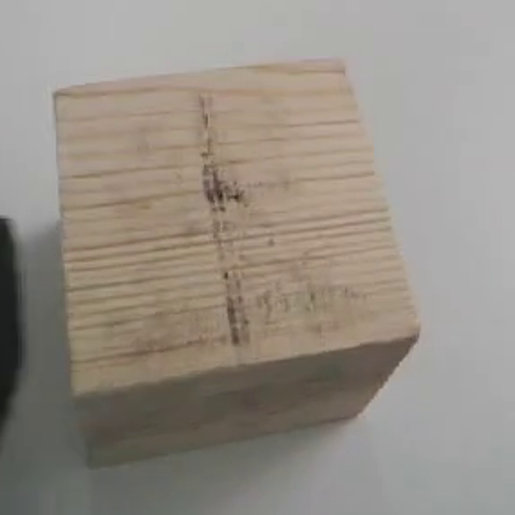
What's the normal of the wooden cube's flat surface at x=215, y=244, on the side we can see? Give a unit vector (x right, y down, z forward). x=0.09, y=-0.38, z=-0.92
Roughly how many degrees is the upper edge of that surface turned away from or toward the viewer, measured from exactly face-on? away by 23°
